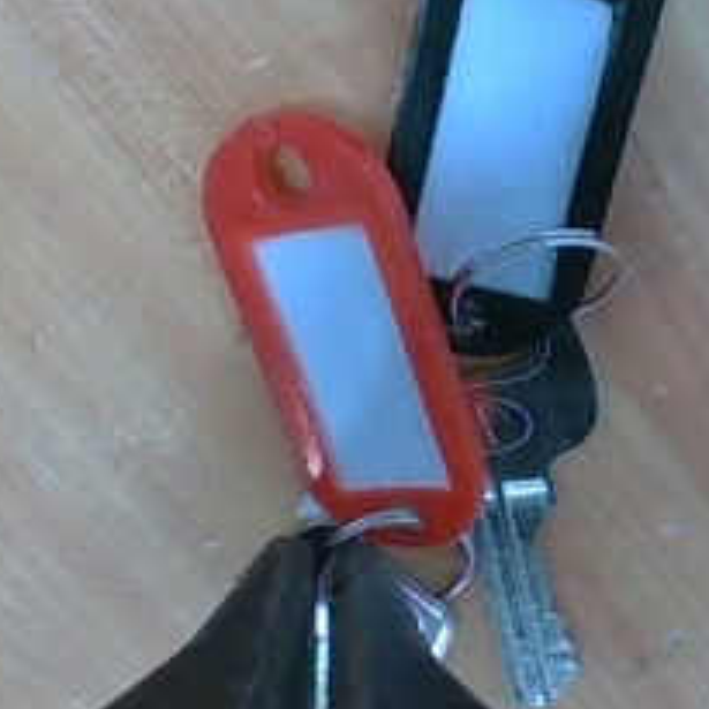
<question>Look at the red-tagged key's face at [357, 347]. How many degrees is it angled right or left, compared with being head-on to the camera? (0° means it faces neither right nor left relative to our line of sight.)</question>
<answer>9 degrees left</answer>
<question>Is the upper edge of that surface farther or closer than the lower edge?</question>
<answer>closer</answer>
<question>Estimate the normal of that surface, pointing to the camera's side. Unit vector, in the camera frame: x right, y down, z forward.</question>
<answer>(-0.14, 0.37, -0.92)</answer>
